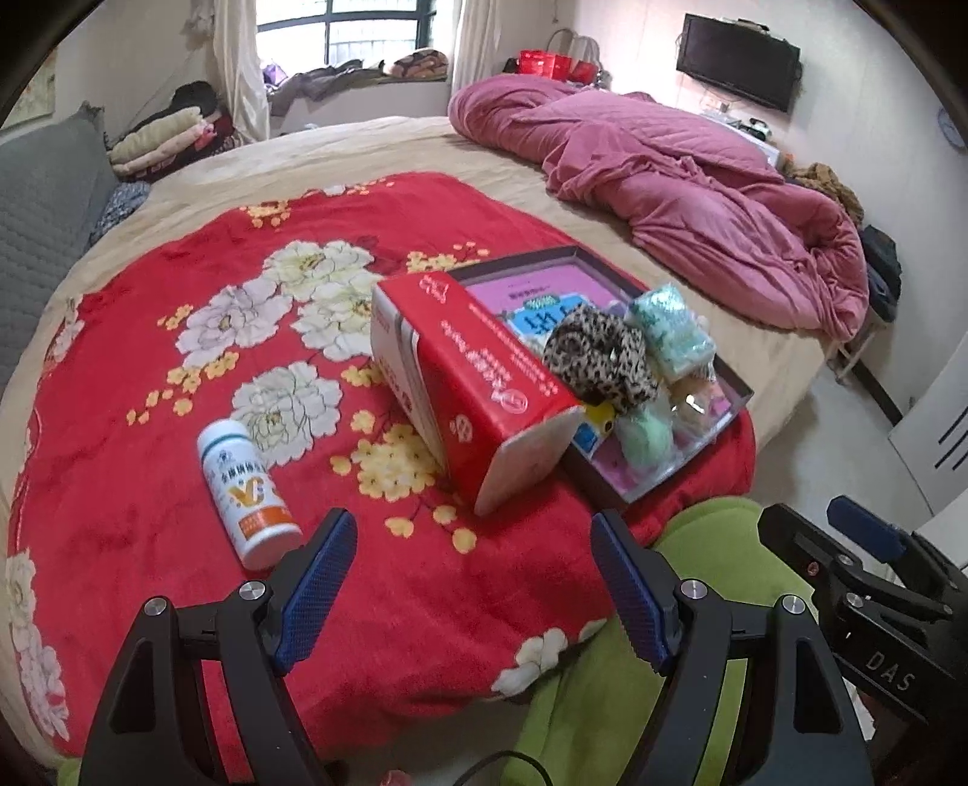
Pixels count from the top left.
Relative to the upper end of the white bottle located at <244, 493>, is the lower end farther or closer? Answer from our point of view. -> closer
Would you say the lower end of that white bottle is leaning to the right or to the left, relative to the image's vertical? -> right
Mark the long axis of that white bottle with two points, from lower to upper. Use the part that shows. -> <278, 563> and <216, 421>
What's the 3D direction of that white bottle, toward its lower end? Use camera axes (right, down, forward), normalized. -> [0.64, 0.65, -0.40]
